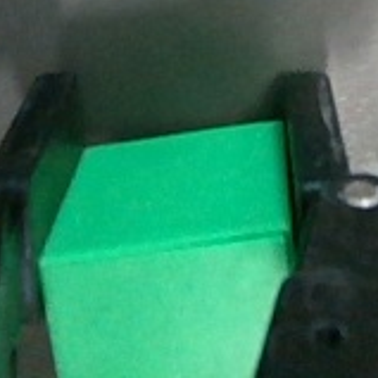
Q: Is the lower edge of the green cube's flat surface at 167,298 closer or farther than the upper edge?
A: Farther.
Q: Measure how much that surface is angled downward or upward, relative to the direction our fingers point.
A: Downward by 2 degrees.
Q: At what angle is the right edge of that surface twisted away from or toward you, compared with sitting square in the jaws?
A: Away from me by 1 degree.
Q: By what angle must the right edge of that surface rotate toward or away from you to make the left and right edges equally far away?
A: Turn it away from me by 3 degrees.
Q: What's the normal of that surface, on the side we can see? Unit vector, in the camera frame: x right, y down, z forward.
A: [-0.03, 0.49, -0.87]
